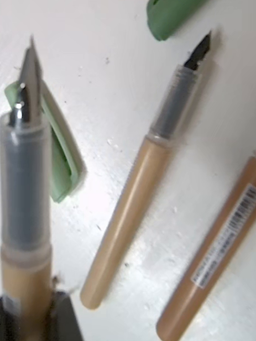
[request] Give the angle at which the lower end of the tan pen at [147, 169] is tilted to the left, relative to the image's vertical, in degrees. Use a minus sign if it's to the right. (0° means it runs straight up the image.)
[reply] 23
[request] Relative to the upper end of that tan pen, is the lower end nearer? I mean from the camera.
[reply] no
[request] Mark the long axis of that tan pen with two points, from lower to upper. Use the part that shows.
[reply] [87, 307] and [206, 32]
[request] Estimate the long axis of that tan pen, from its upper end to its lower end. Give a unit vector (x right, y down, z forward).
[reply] (-0.39, 0.87, 0.31)
